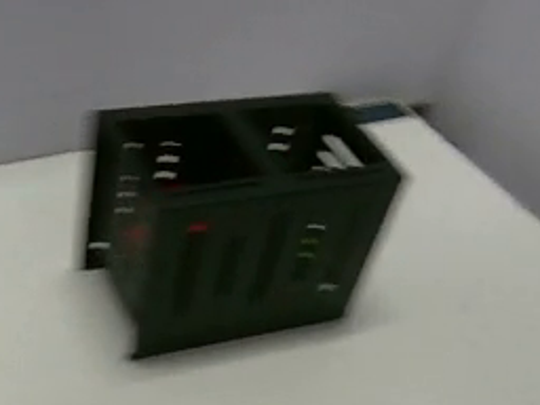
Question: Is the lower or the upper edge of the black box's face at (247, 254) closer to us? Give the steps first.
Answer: Normal (right, down, forward): [0.46, 0.58, -0.67]
Result: The upper edge

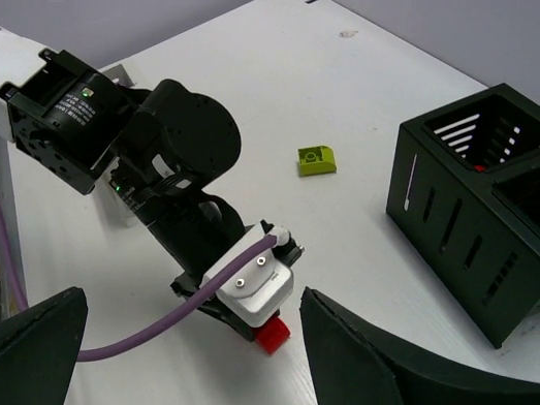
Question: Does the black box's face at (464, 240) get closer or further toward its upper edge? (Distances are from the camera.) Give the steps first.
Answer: Normal (right, down, forward): [-0.92, 0.35, -0.17]
Result: Closer

